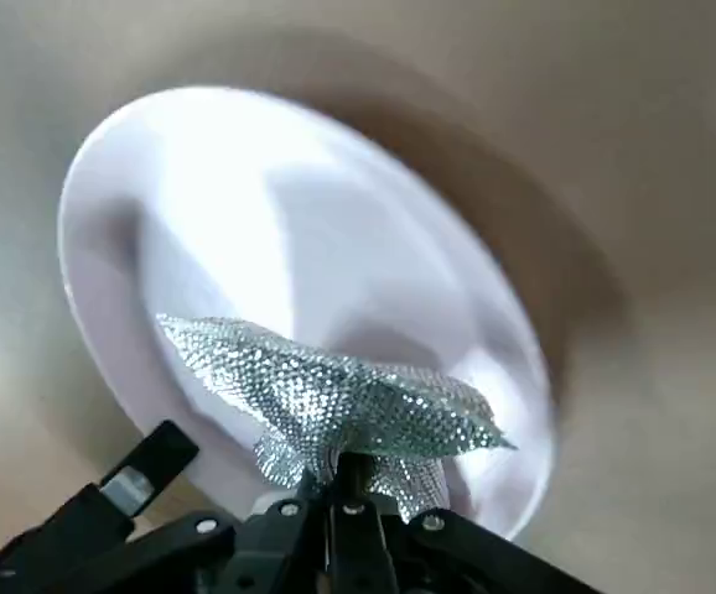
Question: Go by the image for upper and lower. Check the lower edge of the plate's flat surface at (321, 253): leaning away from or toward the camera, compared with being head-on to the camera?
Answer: away

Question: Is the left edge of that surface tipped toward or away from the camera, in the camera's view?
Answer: away

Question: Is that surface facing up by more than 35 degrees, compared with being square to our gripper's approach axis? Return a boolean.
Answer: false

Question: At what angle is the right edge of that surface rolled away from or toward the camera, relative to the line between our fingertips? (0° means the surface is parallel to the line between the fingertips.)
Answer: 27 degrees toward

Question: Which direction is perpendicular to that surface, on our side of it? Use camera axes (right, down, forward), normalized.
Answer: (-0.46, 0.48, -0.75)

